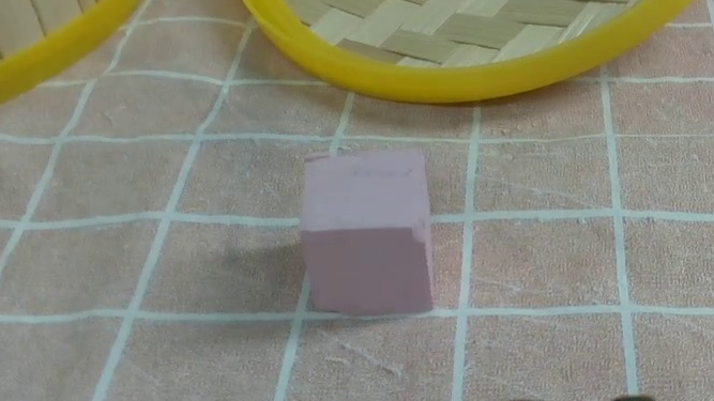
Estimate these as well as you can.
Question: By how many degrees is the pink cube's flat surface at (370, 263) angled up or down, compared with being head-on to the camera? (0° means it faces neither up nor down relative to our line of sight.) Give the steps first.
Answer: Normal (right, down, forward): (-0.09, 0.67, -0.74)
Result: 46° down

